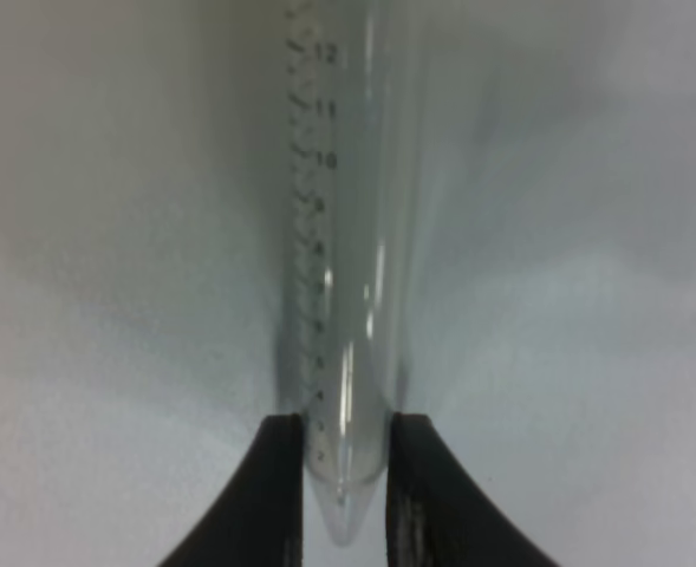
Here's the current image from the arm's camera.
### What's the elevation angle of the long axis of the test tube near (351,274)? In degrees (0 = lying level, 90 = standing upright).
3°

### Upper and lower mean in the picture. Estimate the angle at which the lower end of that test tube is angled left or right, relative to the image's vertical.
left by 3°

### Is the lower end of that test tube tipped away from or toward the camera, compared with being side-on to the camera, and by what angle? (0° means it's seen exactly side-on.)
away by 29°

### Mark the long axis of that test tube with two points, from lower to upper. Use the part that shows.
(338,543) and (365,0)

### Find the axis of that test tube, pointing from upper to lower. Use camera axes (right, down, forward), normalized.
x=-0.04, y=0.90, z=0.44

